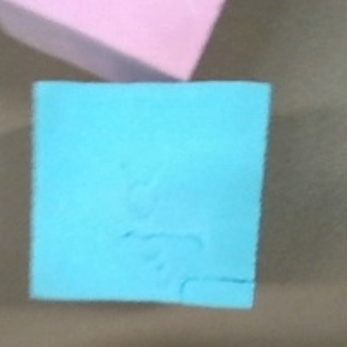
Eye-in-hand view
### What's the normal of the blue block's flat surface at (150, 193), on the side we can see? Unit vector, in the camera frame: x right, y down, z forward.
(0.05, -0.04, -1.00)

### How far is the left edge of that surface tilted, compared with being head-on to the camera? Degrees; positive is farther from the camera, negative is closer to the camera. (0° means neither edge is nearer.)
-1

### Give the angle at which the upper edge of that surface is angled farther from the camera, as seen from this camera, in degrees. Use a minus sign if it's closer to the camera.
1

